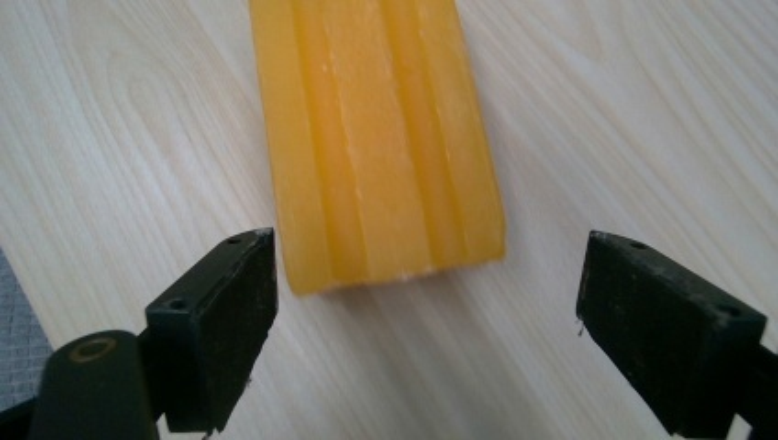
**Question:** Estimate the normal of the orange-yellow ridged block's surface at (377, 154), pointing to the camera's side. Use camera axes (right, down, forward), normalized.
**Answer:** (0.04, -0.12, -0.99)

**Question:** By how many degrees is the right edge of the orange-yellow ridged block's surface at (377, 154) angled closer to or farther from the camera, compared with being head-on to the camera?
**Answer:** farther by 1 deg

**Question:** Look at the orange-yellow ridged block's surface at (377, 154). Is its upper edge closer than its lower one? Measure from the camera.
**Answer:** no

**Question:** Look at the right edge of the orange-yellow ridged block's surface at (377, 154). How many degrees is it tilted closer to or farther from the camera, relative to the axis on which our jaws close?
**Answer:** farther by 2 deg

